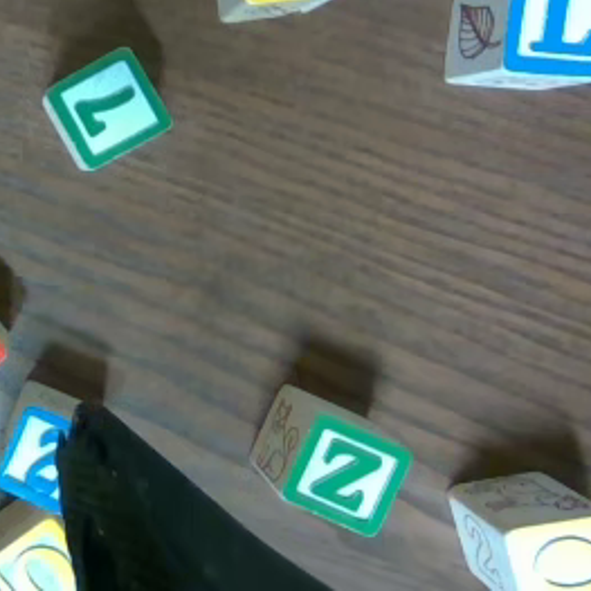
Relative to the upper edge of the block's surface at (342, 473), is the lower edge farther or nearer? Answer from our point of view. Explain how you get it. Normal (right, down, forward): (0.32, 0.16, -0.93)
Result: Farther.
